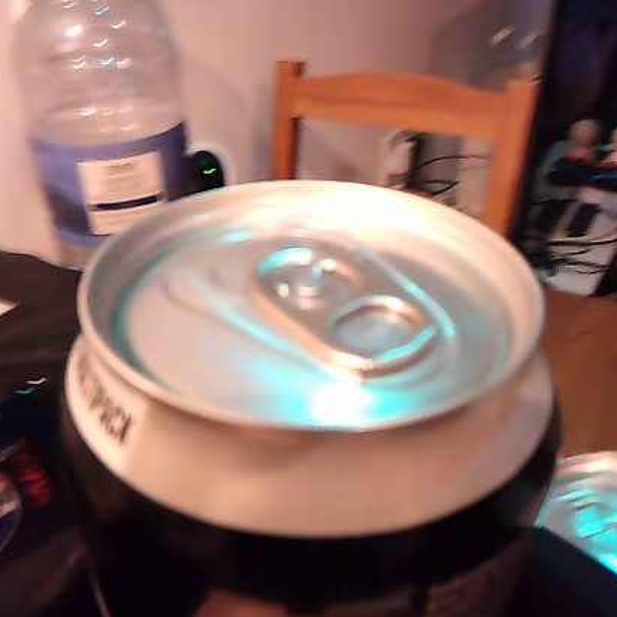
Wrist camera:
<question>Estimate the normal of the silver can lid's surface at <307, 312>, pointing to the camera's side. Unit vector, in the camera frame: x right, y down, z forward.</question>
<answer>x=0.05, y=-0.82, z=-0.57</answer>
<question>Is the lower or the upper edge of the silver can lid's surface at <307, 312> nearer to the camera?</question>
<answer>the lower edge</answer>
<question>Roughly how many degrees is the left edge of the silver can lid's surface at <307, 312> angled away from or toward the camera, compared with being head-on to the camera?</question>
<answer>toward the camera by 5 deg</answer>
